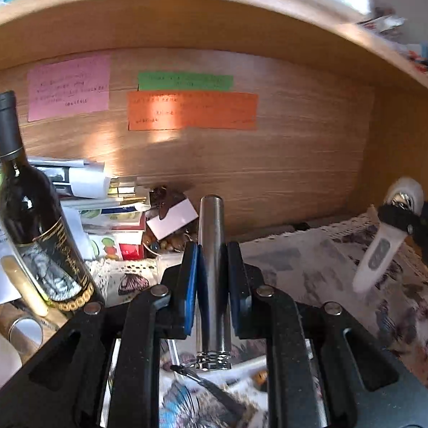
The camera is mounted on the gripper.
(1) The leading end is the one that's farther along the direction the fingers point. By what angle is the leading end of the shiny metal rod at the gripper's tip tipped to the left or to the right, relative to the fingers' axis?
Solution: left by 1 degree
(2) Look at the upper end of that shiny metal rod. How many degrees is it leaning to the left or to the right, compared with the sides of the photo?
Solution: left by 2 degrees
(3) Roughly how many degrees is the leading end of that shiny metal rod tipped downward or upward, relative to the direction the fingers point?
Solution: up by 34 degrees
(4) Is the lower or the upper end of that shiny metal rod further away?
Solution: upper
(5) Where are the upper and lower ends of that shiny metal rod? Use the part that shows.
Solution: column 211, row 195 and column 216, row 369
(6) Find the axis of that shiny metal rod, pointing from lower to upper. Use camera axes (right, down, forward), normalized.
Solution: x=-0.02, y=-0.82, z=0.58
